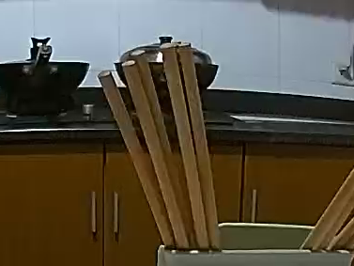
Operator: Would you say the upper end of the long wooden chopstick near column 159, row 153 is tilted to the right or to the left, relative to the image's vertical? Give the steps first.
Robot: Ends: upper column 133, row 59; lower column 183, row 247
Result: To the left.
